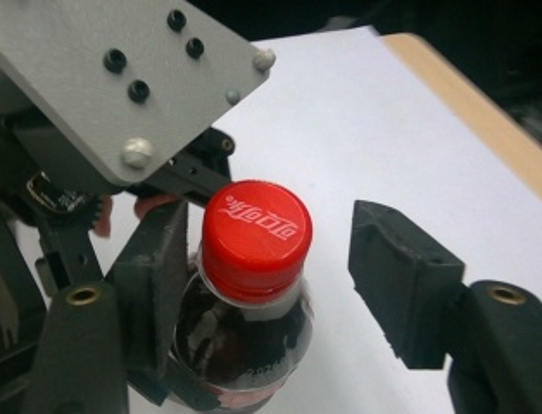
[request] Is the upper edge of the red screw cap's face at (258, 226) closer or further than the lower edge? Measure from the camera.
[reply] further
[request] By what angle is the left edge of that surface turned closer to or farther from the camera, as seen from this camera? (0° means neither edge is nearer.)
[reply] closer by 10 degrees
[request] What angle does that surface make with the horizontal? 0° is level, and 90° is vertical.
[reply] 1 degree
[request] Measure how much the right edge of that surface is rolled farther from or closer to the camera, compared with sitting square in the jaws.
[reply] farther by 5 degrees
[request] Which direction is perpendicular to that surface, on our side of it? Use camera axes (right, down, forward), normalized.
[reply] x=0.18, y=-0.57, z=-0.80
